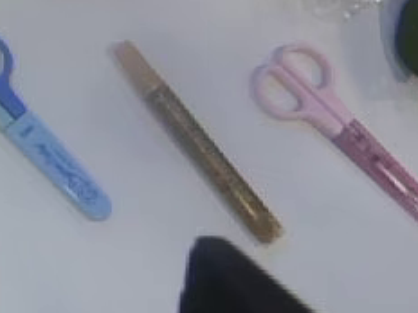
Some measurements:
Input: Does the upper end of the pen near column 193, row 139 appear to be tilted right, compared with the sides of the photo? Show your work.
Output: Ends: upper column 117, row 44; lower column 273, row 240
Result: No.
